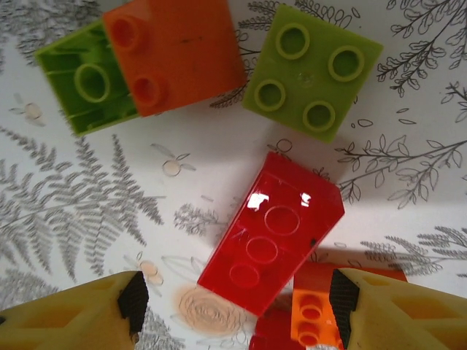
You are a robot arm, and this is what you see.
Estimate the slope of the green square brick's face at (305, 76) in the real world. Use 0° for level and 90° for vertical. 1°
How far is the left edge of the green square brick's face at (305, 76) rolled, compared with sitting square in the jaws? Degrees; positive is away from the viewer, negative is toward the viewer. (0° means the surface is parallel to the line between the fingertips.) 14
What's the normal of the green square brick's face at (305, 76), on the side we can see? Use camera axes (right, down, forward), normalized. x=-0.24, y=0.39, z=-0.89
